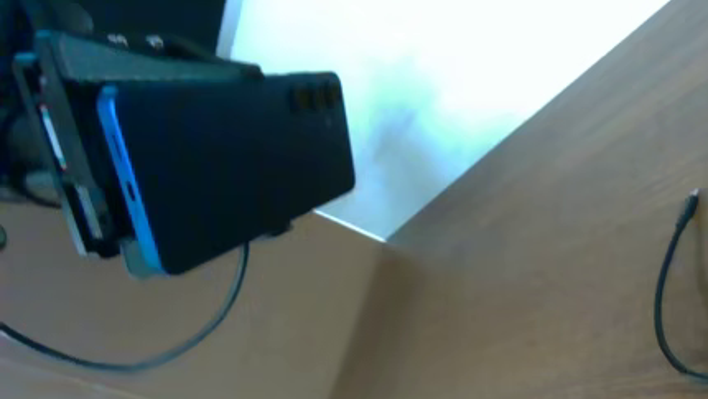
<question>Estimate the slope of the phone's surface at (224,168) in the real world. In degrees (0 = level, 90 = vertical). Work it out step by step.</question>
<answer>Normal (right, down, forward): x=0.84, y=-0.03, z=-0.54
Up: x=-0.89, y=-0.44, z=-0.13
Result: 49 degrees</answer>
